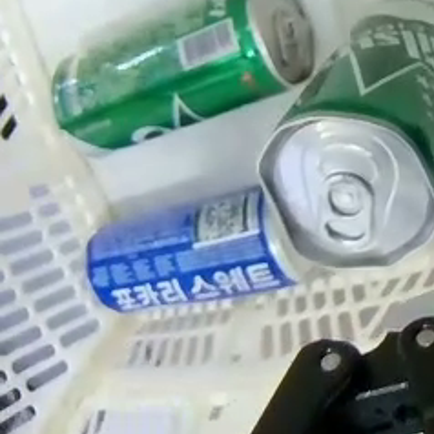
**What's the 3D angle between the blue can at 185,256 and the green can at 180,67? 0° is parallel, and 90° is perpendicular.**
2°

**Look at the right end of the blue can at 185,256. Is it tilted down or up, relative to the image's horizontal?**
Up

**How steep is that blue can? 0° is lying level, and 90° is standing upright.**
0°

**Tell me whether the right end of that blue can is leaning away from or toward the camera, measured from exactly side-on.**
Toward the camera

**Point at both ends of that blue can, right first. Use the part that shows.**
283,235 and 87,275

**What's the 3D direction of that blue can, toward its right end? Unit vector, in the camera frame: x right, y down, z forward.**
(0.80, -0.20, -0.57)

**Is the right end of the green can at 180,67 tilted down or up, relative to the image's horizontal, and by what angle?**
22° up

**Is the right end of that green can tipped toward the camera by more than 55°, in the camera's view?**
No

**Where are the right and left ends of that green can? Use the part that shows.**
307,17 and 57,120

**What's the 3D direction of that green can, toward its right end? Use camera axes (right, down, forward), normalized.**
(0.79, -0.23, -0.57)

